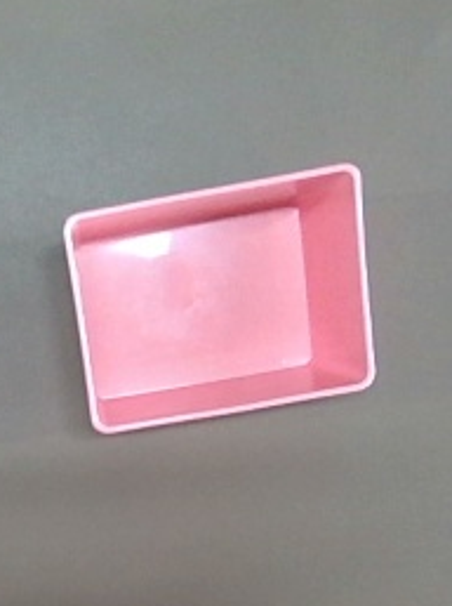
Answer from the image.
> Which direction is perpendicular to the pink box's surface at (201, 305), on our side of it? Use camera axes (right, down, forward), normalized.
[0.23, 0.01, -0.97]
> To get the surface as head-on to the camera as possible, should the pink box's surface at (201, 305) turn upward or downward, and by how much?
turn it upward by 1 degree
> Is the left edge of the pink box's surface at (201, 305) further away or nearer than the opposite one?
nearer
